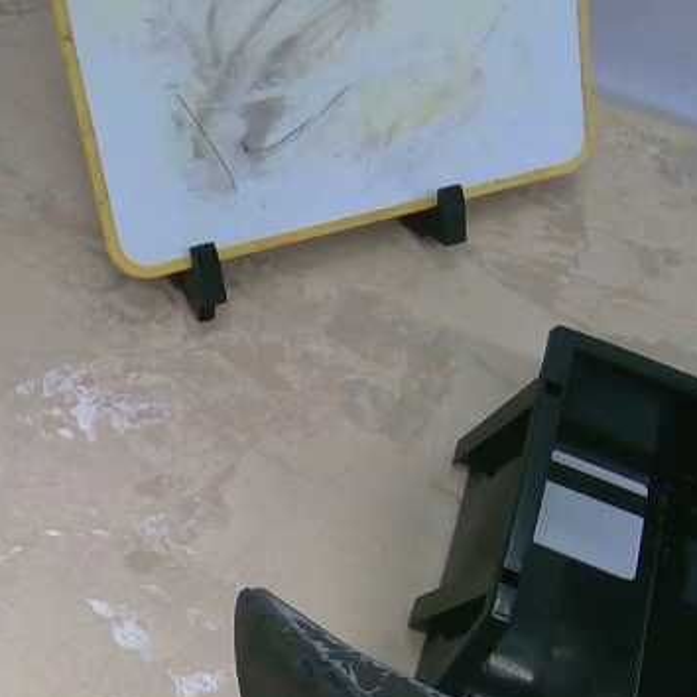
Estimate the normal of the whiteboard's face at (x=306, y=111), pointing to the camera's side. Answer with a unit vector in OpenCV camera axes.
[0.52, 0.01, -0.85]
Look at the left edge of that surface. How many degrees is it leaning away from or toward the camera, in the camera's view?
toward by 29 degrees
